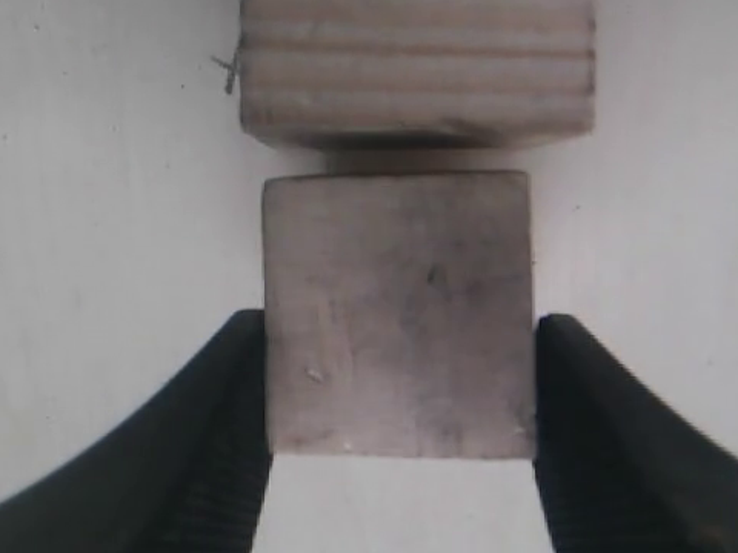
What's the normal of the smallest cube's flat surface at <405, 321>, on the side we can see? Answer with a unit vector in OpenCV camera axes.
[-0.09, 0.08, -0.99]
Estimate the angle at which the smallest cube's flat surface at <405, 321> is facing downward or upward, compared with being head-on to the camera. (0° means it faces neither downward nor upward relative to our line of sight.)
down by 8 degrees
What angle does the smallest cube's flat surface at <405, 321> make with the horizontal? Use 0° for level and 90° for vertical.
6 degrees
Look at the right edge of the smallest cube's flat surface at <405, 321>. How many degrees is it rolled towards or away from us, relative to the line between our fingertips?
towards by 4 degrees
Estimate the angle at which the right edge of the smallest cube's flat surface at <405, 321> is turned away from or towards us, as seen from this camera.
towards by 2 degrees
